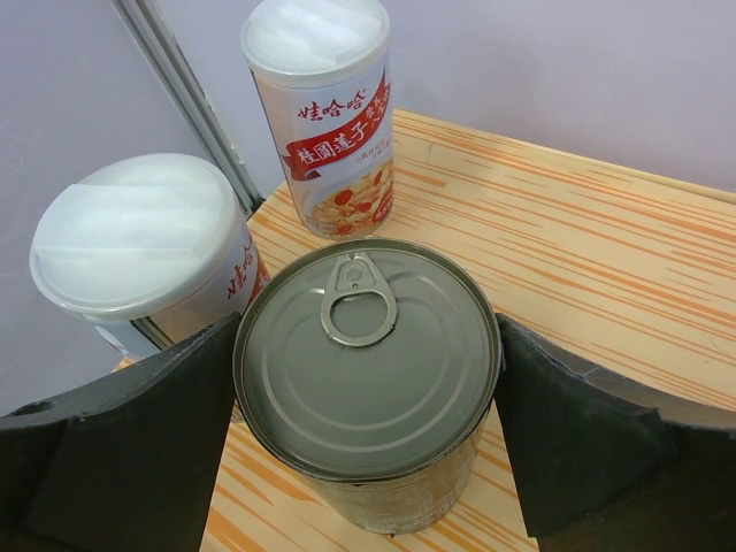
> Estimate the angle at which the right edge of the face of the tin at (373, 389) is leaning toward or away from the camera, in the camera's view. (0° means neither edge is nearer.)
toward the camera by 7 degrees
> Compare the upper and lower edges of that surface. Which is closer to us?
the lower edge
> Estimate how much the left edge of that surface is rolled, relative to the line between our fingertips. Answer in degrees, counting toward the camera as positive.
-7
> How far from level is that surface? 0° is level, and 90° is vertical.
2 degrees
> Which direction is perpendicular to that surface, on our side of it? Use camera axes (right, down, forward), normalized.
x=-0.12, y=-0.57, z=-0.81
